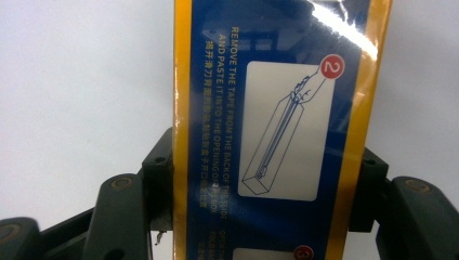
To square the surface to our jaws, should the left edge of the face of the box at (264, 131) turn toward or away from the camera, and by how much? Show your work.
Normal (right, down, forward): x=-0.07, y=0.21, z=-0.98
Line between the fingertips: x=1.00, y=0.01, z=0.01
Result: Turn it toward the camera by 4 degrees.
